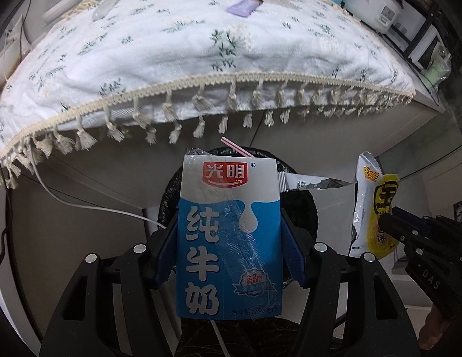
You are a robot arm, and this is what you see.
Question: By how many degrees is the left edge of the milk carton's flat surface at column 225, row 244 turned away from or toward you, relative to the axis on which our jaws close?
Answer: 3° toward.

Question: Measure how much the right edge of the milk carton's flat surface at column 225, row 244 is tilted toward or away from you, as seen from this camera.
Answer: 3° away.

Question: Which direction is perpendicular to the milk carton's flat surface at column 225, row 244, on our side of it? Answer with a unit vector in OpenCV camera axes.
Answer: x=0.08, y=-0.40, z=-0.91

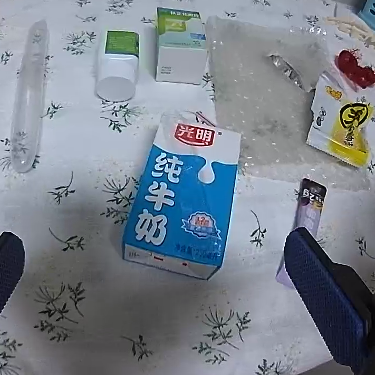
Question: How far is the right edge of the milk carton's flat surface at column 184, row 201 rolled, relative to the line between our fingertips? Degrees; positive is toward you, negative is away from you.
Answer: -3

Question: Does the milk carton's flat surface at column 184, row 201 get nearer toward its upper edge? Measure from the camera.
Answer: No.

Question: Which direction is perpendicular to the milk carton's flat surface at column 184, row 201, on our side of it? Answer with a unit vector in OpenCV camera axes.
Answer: x=0.16, y=-0.47, z=-0.87

